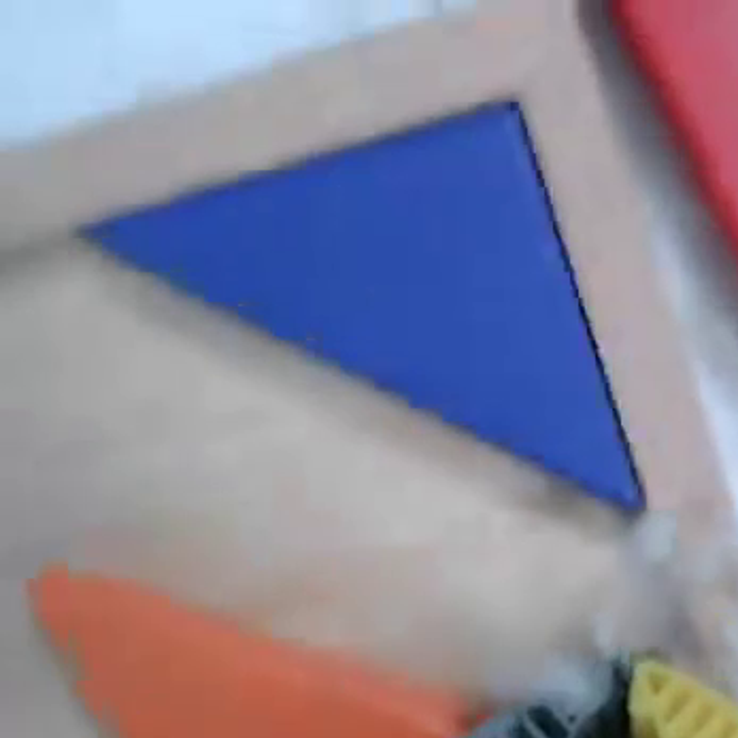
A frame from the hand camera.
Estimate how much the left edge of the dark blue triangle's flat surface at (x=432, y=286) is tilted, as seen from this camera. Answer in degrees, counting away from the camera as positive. 9
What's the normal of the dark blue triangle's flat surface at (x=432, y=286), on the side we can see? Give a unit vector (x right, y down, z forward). x=-0.22, y=-0.03, z=-0.98
